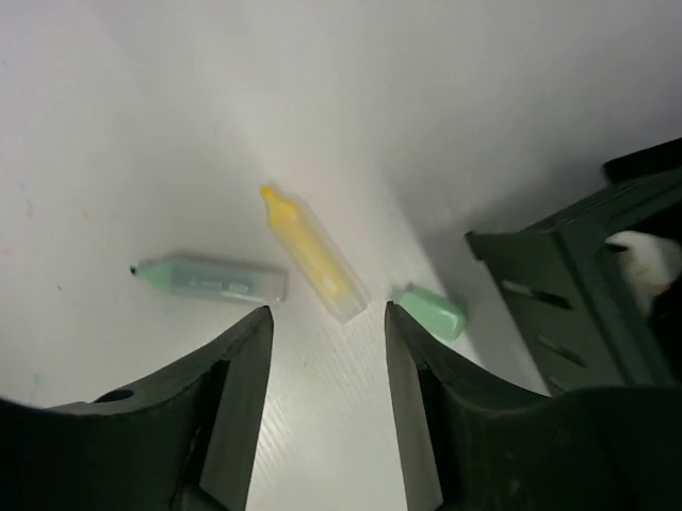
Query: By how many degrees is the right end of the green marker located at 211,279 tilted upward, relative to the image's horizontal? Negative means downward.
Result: -6
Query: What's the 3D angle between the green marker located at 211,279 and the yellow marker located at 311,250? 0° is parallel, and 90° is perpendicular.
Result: 48°
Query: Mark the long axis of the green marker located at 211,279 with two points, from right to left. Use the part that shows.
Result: 285,287 and 130,269
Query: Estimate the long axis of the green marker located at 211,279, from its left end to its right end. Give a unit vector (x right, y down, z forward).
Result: x=0.99, y=0.11, z=-0.03
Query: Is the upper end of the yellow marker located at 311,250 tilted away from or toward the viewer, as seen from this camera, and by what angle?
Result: 0°
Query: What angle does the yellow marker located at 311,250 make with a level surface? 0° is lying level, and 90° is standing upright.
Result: 3°
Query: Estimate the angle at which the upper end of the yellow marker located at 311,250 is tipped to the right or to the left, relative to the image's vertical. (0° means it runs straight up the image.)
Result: to the left by 36°
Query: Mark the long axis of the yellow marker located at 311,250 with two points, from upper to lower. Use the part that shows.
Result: 264,186 and 357,314
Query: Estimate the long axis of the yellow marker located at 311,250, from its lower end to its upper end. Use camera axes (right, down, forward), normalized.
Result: x=-0.58, y=-0.81, z=-0.05
